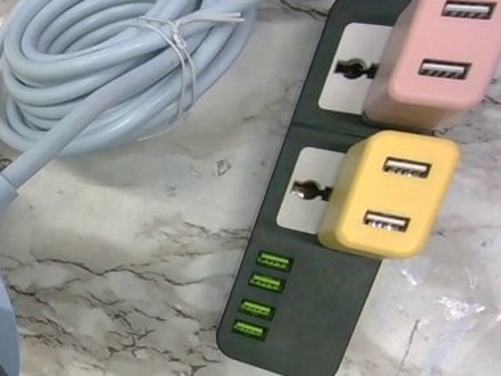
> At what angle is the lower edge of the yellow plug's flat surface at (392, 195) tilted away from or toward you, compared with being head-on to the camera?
3° toward me.
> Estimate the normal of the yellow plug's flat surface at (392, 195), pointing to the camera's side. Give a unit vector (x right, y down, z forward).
(0.07, -0.08, -0.99)
